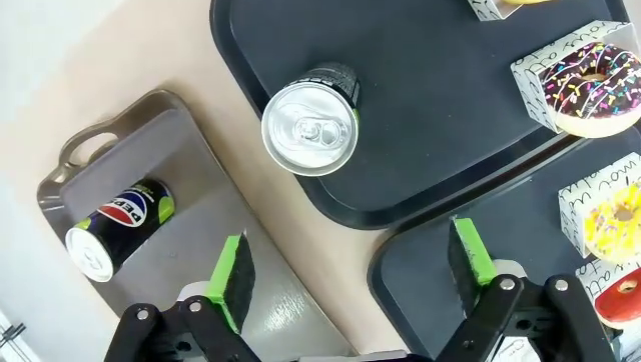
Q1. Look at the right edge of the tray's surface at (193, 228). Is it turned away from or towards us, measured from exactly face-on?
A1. towards us

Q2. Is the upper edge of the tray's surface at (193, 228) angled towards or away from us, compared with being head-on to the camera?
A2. towards us

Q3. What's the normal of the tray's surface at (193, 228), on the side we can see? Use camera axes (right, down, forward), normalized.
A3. x=-0.12, y=0.41, z=-0.90

